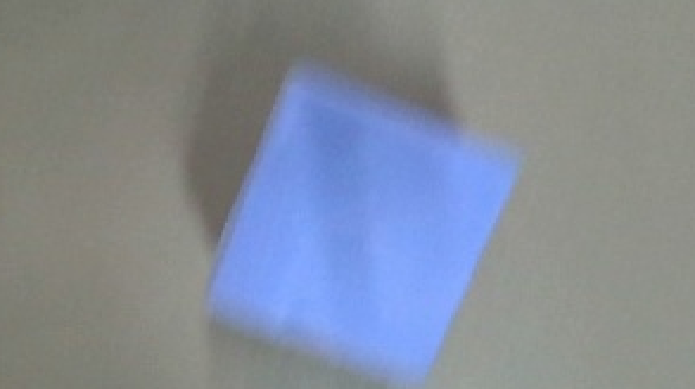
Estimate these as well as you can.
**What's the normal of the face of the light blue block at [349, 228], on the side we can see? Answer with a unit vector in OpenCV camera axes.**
[0.11, 0.15, -0.98]

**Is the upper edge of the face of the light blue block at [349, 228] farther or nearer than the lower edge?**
Nearer.

